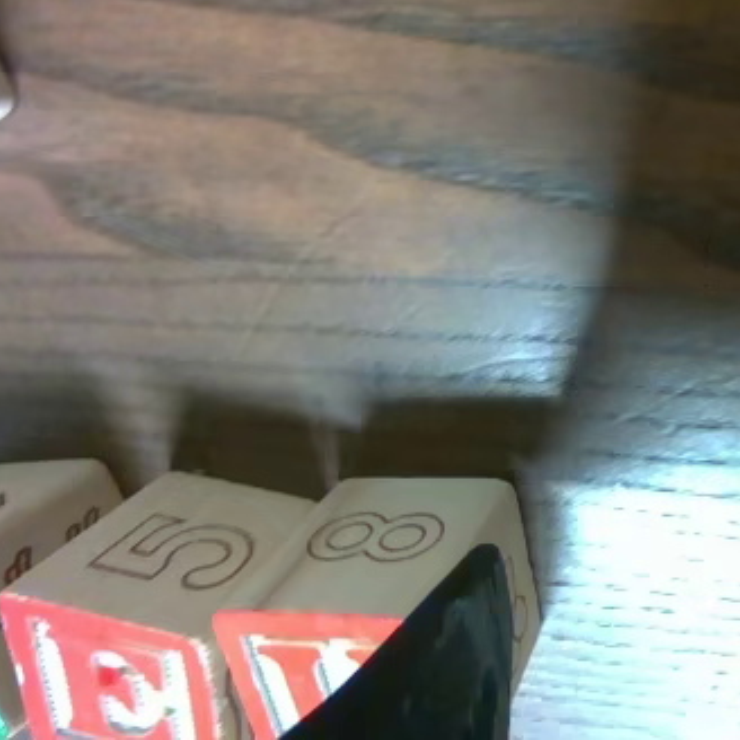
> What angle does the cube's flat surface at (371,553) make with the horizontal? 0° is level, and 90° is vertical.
88 deg.
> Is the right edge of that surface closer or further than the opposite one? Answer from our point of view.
Closer.
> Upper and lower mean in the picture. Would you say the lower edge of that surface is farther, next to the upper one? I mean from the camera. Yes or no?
No.
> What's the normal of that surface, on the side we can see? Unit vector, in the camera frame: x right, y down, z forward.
[-0.23, -0.90, -0.36]
